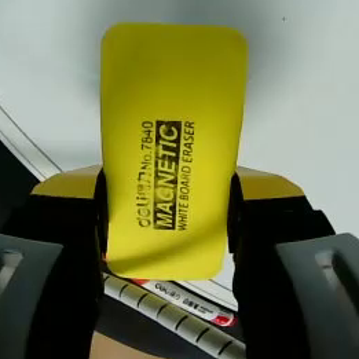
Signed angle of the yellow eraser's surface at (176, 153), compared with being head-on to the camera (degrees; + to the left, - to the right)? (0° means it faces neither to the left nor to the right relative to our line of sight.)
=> -3
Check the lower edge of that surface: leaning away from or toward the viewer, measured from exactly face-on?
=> away
